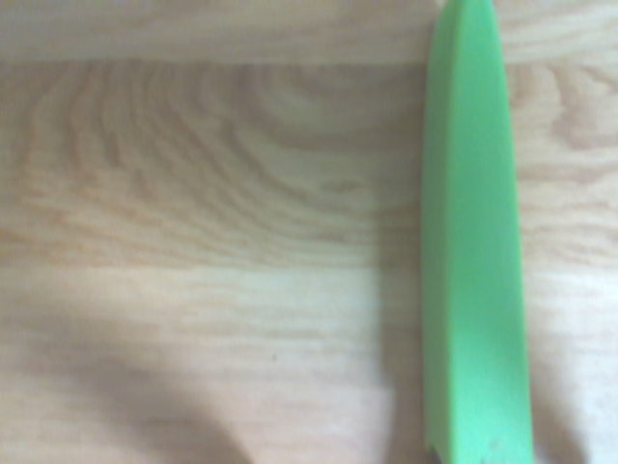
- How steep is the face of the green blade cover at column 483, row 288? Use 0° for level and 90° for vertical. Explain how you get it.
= Normal (right, down, forward): (-0.05, -0.01, -1.00)
Up: (0.01, 0.04, -1.00)
Result: 4°
